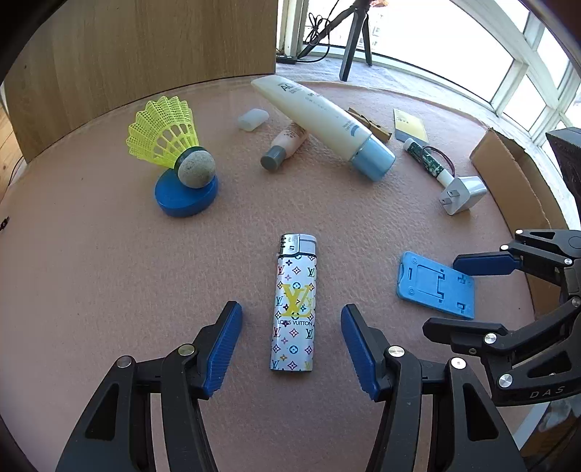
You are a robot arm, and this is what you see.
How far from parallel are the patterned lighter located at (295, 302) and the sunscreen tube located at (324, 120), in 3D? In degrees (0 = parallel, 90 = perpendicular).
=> 56°
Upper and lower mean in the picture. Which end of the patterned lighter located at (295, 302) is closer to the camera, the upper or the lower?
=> Lower
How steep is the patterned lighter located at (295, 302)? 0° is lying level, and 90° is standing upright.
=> 1°
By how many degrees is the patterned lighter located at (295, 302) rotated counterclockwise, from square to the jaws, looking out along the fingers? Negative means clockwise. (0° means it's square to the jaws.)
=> -3
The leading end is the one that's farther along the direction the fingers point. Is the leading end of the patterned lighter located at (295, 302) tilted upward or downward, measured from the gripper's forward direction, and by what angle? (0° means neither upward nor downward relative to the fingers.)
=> Up by 50°
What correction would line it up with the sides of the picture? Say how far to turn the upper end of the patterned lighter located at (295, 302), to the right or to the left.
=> Turn it left by 2°
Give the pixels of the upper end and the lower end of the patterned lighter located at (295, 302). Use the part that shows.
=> (298, 233) and (292, 371)
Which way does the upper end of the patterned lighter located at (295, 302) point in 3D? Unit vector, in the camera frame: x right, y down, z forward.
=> [0.05, -0.89, 0.46]
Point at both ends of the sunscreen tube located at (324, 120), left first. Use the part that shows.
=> (255, 75) and (386, 173)
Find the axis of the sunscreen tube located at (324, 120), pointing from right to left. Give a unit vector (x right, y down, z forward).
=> [-0.74, -0.67, 0.02]
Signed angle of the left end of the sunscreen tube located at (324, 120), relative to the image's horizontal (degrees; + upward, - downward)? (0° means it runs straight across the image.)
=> 37
